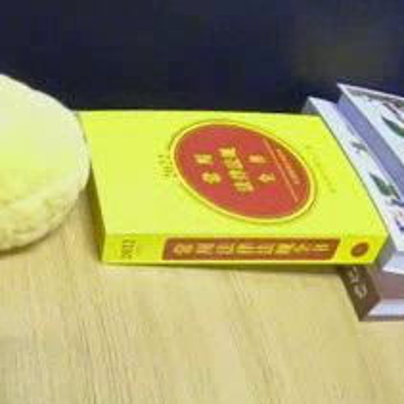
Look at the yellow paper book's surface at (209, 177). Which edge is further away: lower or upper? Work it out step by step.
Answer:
Normal (right, down, forward): x=0.19, y=-0.71, z=-0.68
Result: upper
